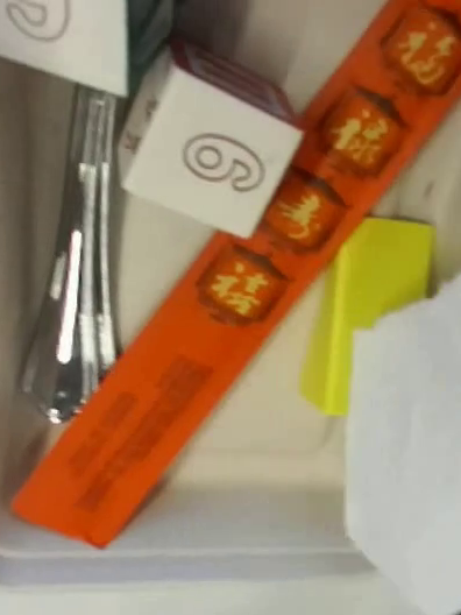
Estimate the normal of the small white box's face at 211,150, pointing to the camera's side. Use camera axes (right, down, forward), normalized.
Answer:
[0.09, 0.50, -0.86]
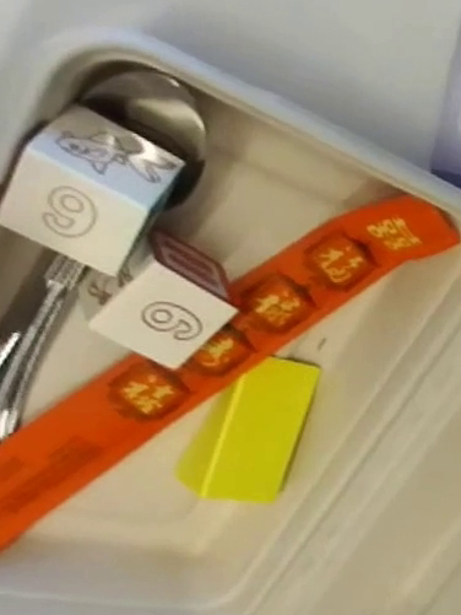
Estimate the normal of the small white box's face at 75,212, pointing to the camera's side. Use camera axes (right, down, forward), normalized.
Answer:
[-0.26, 0.59, -0.77]
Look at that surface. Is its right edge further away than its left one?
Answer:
no
